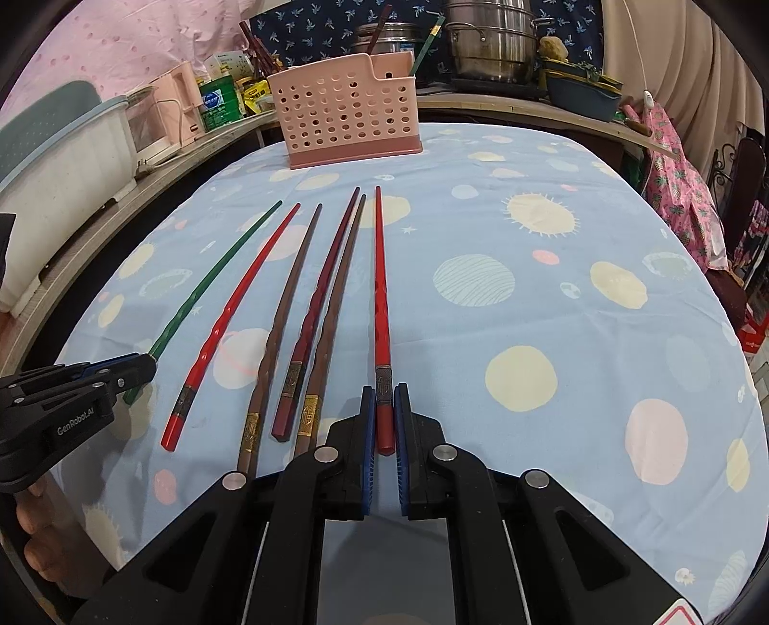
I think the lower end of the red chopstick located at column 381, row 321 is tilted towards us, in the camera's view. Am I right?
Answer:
Yep.
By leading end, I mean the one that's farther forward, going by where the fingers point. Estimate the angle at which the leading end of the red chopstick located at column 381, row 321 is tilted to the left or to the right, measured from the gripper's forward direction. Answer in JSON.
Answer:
{"direction": "left", "degrees": 2}
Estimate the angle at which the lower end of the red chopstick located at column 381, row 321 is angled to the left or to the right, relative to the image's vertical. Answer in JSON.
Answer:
{"direction": "right", "degrees": 2}
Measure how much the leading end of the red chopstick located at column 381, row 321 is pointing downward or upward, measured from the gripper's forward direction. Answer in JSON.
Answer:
{"direction": "up", "degrees": 33}
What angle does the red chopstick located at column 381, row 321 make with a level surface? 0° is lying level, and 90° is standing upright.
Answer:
2 deg.
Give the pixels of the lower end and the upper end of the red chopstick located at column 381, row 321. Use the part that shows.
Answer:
column 385, row 456 and column 378, row 186
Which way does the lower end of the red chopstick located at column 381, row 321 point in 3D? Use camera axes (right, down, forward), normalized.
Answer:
(0.03, 0.71, -0.70)
